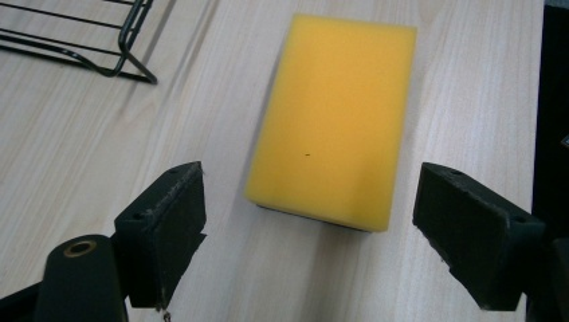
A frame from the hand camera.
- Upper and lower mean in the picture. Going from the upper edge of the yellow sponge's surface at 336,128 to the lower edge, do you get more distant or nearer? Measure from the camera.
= nearer
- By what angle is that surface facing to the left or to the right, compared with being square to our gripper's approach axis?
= to the left by 7 degrees
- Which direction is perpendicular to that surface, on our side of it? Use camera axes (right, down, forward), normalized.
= [-0.10, -0.27, -0.96]
